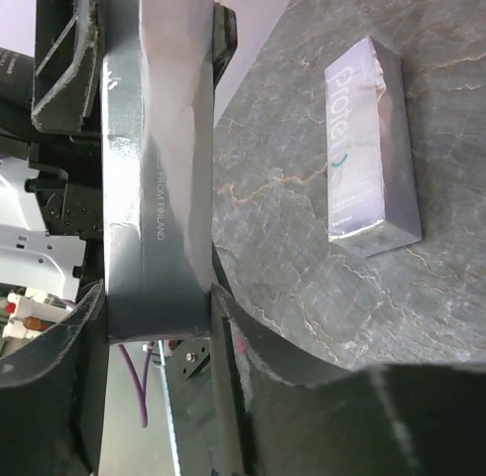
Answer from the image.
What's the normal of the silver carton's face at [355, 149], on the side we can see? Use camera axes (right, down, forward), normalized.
[-0.76, -0.35, -0.55]
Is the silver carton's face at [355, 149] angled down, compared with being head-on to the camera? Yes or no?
No.
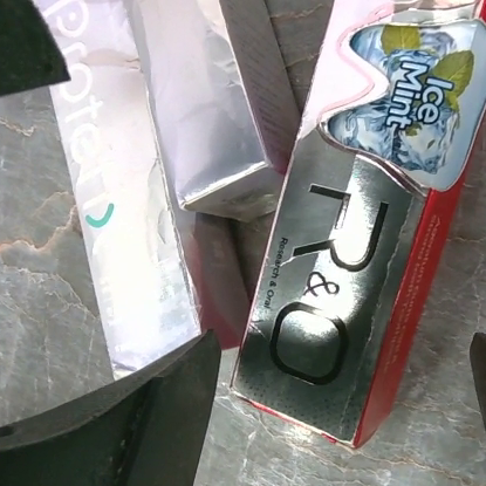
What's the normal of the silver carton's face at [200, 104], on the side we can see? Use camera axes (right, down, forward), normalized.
[-0.52, -0.05, -0.85]
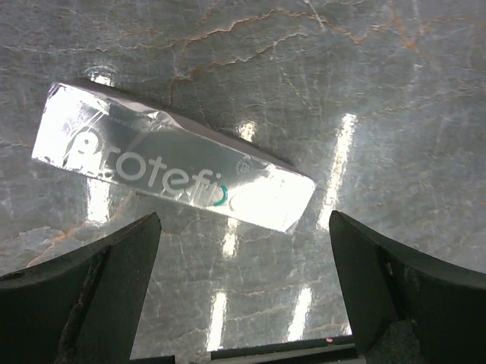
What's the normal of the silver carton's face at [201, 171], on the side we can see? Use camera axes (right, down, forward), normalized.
[0.28, 0.27, -0.92]
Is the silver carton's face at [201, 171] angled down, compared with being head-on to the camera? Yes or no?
Yes.
